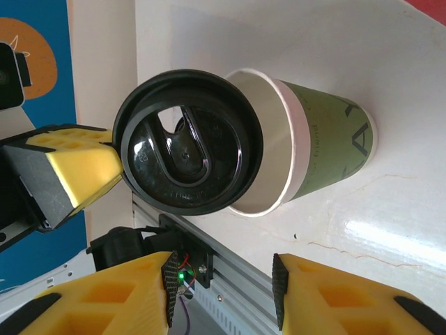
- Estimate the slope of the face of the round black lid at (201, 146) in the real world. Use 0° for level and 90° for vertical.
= 51°.
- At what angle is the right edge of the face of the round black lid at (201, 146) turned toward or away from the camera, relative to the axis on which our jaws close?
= 4° toward.
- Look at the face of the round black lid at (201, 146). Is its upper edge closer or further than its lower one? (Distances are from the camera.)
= Closer.
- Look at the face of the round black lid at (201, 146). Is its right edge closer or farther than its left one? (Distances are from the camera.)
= Closer.
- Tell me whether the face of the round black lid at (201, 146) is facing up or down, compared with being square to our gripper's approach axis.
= Up.
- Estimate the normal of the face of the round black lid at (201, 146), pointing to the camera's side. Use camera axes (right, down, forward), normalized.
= (-0.07, 0.25, -0.97)
